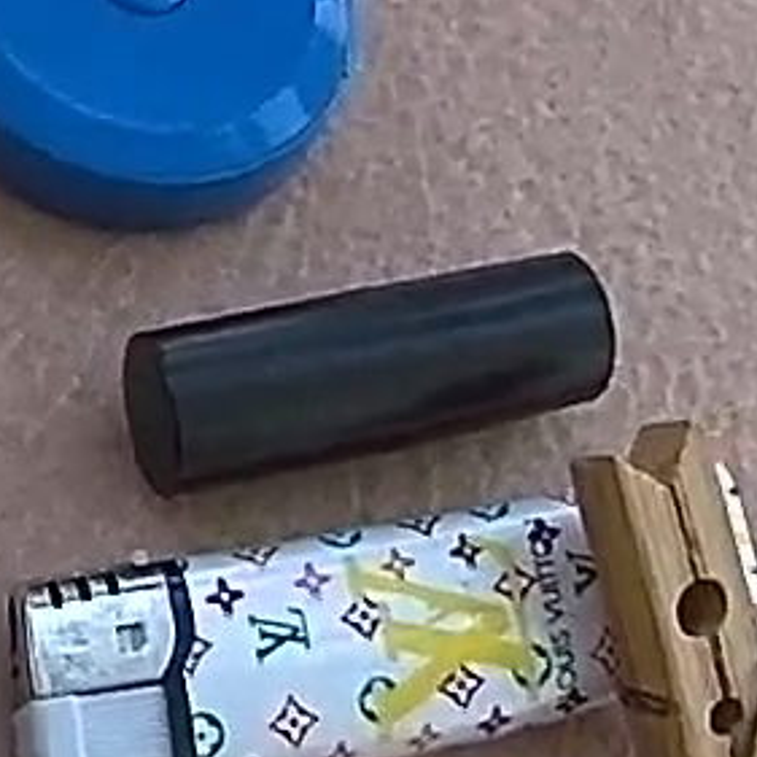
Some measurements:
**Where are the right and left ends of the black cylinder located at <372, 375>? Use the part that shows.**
<612, 317> and <129, 430>

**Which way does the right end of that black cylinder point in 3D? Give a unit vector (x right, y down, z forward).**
[0.89, -0.20, 0.42]

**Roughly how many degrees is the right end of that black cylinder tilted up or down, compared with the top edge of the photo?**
13 deg up.

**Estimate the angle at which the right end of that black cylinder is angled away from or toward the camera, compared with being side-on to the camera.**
25 deg away from the camera.

